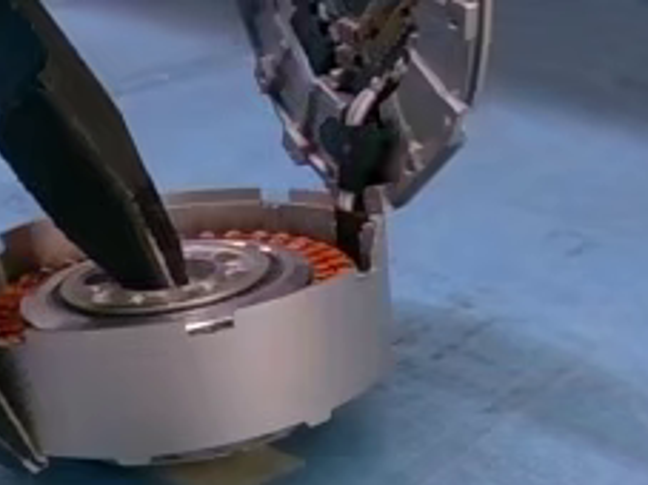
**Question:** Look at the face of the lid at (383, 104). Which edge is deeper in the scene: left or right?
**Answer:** Left

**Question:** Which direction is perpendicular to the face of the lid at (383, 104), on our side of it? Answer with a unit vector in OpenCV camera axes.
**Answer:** (-0.64, 0.14, -0.75)

